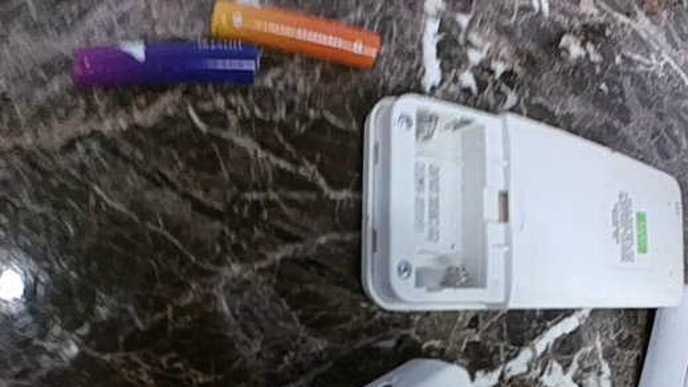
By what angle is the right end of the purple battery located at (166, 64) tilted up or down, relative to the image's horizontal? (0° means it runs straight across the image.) up by 2 degrees
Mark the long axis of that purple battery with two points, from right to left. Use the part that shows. (258, 63) and (74, 71)
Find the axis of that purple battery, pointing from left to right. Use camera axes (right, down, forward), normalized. x=0.92, y=-0.02, z=0.40
